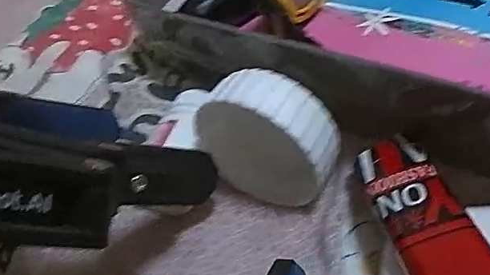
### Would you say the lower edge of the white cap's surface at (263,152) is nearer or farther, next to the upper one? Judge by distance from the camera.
Farther.

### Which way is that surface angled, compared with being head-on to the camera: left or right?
Left.

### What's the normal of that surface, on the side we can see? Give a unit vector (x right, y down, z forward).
x=-0.49, y=0.64, z=-0.59

